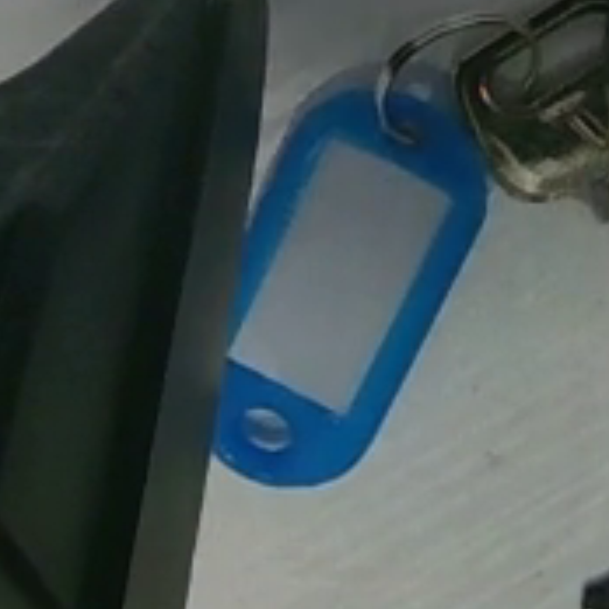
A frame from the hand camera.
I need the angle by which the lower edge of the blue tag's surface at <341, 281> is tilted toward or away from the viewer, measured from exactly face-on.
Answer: 32° away from the viewer
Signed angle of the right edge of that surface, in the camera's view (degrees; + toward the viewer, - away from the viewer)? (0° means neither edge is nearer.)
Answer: 3
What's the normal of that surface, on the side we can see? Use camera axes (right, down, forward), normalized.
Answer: [-0.07, 0.54, -0.84]
